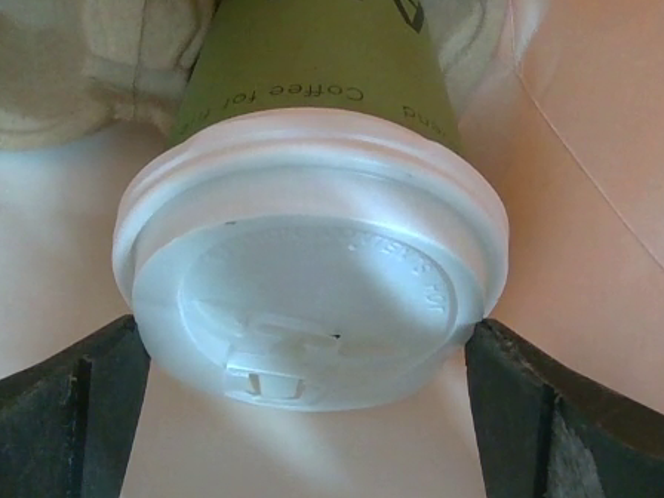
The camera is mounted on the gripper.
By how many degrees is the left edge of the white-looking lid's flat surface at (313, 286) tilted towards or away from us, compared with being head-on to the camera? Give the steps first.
Normal (right, down, forward): [-0.01, 0.67, -0.75]
Result: Away by 3°.
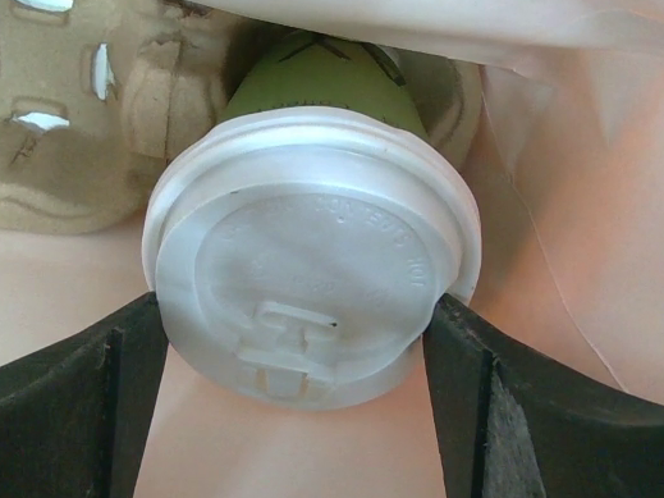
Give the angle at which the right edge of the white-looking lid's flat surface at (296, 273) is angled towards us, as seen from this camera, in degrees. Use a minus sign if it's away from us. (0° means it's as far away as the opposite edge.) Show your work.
Normal (right, down, forward): [0.00, 0.57, -0.82]
Result: 4
